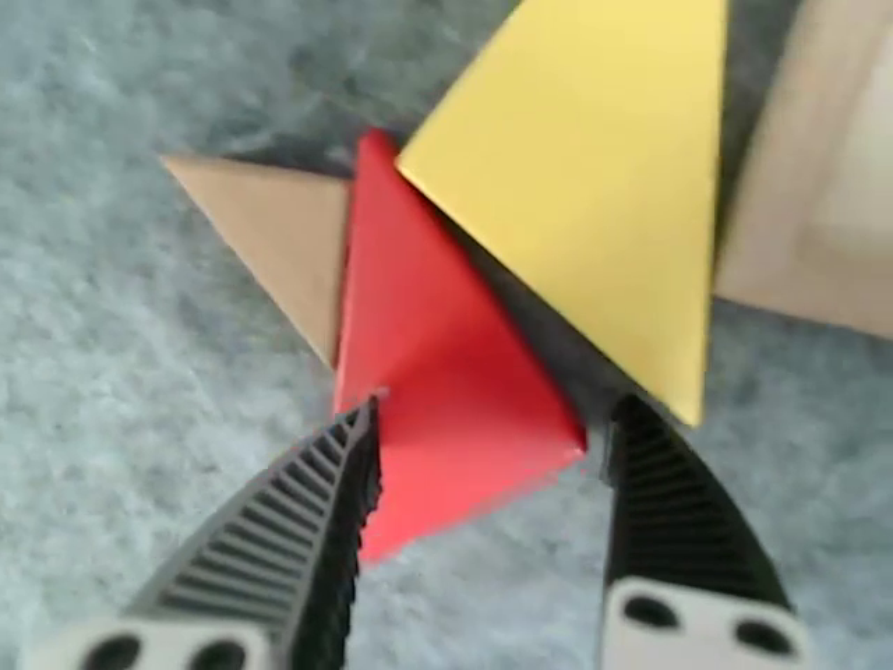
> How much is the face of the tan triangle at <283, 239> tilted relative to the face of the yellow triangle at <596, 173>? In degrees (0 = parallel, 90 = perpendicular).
2°
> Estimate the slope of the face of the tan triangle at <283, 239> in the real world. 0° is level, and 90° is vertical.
3°
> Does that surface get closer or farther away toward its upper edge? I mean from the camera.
Closer
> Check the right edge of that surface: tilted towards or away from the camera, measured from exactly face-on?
Towards
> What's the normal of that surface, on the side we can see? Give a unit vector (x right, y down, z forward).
x=-0.11, y=0.37, z=-0.92
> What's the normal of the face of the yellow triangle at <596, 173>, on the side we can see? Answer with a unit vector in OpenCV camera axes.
x=-0.15, y=0.37, z=-0.92
